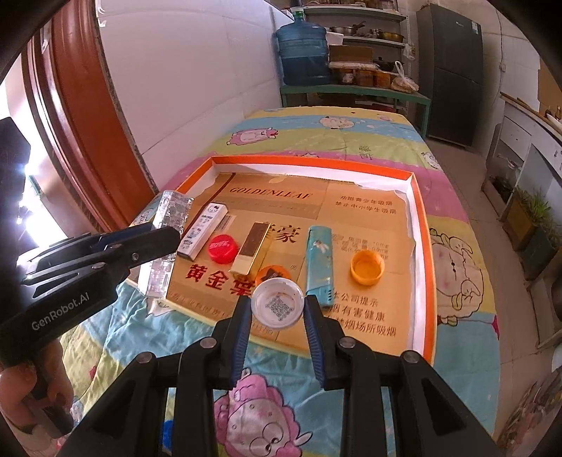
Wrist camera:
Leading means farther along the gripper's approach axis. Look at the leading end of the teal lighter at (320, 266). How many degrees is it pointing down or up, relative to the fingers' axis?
up by 37 degrees

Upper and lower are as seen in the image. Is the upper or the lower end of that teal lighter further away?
the upper end

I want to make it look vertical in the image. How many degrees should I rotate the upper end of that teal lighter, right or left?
turn it right by 2 degrees

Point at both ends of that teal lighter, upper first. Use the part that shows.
(318, 225) and (321, 307)

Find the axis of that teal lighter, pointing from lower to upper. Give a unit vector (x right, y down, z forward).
(0.07, -0.73, 0.68)

